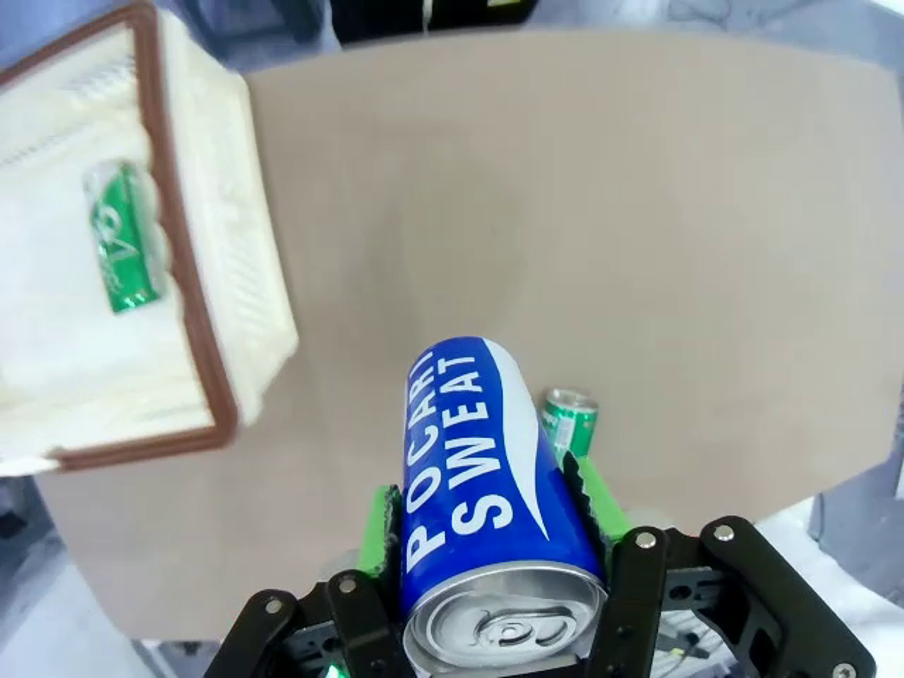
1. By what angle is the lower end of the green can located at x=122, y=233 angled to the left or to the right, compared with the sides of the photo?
to the right by 9°
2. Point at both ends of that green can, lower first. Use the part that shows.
x=137, y=307 and x=113, y=159
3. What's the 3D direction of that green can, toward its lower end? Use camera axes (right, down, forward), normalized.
x=0.14, y=0.96, z=0.24
